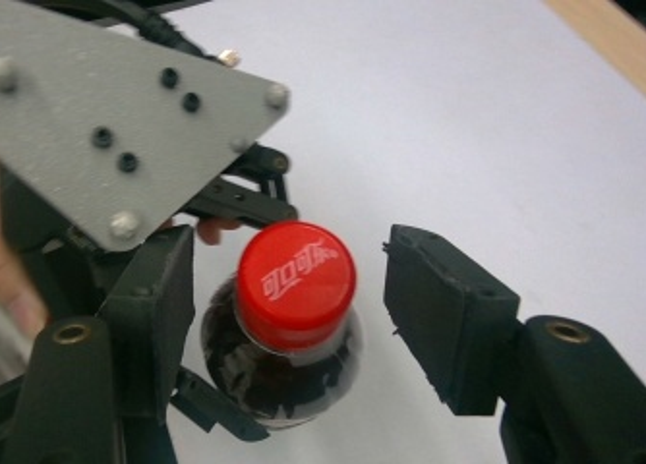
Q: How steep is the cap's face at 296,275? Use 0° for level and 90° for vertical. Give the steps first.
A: Normal (right, down, forward): x=0.16, y=-0.34, z=-0.93
Up: x=0.13, y=-0.44, z=-0.89
Result: 6°.
